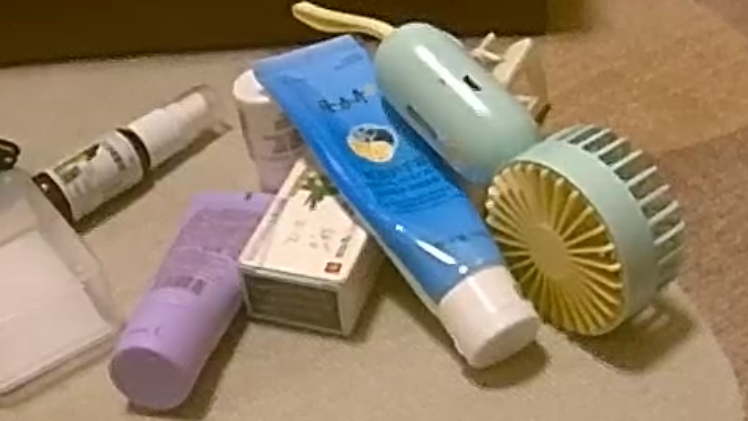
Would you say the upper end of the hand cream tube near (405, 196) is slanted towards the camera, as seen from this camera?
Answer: No.
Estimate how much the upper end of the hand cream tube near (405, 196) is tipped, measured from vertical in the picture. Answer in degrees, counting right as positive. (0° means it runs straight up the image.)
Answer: -34
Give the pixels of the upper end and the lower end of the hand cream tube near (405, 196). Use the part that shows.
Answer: (295, 37) and (513, 356)
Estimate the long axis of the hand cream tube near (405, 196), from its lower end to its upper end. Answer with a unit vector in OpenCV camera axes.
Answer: (-0.45, -0.69, 0.57)
